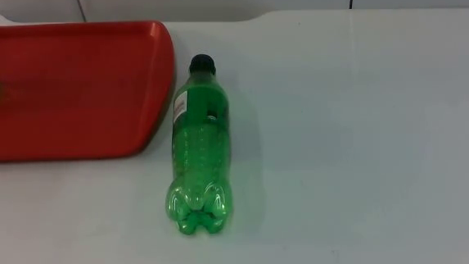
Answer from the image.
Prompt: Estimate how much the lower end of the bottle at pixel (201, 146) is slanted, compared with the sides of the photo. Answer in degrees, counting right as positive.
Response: -2

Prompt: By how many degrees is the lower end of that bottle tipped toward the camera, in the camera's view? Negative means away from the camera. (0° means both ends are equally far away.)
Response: 40

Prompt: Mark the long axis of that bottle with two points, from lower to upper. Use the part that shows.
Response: (198, 234) and (203, 54)

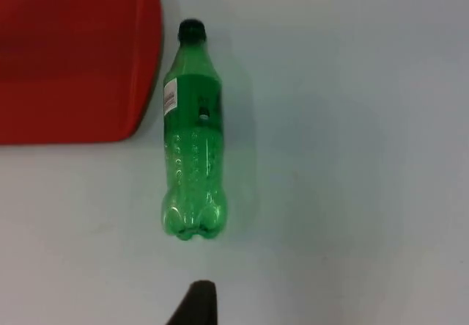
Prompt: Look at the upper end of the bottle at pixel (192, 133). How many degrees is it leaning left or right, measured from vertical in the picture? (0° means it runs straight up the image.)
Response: left by 1 degree

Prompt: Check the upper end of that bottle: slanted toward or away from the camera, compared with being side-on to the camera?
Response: away

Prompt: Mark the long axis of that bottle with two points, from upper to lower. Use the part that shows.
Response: (189, 19) and (194, 239)

